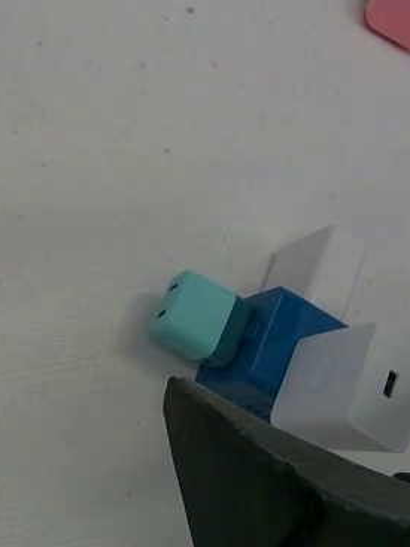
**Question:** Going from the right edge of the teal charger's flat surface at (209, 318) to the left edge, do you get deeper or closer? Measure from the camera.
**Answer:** Closer

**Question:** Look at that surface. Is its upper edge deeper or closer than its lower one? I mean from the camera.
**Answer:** Deeper

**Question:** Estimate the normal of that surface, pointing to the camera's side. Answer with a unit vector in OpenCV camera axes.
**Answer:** x=0.43, y=-0.26, z=-0.87

